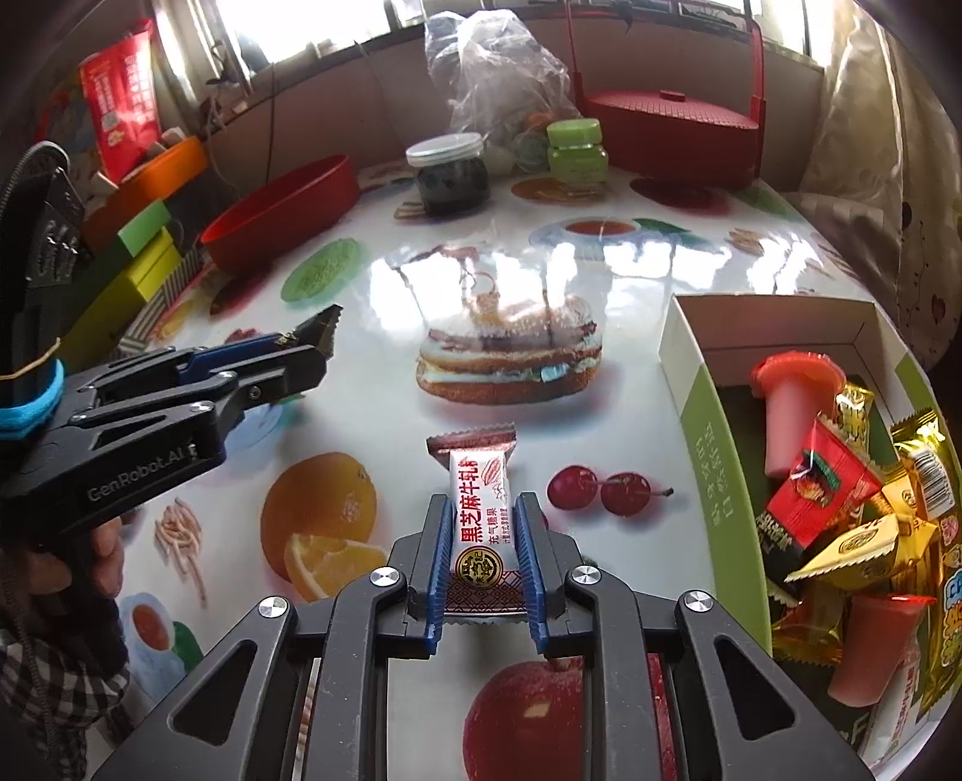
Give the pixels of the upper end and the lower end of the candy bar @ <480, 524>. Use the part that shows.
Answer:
<473, 428> and <487, 619>
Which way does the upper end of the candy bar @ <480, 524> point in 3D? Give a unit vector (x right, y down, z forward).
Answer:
x=-0.07, y=-0.75, z=0.66
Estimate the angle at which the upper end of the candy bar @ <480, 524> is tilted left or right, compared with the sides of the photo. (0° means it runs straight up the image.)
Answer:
Left by 4°.
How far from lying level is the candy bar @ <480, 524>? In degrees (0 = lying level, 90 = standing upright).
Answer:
3°.
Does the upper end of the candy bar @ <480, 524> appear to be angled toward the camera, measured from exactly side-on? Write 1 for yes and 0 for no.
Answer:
0
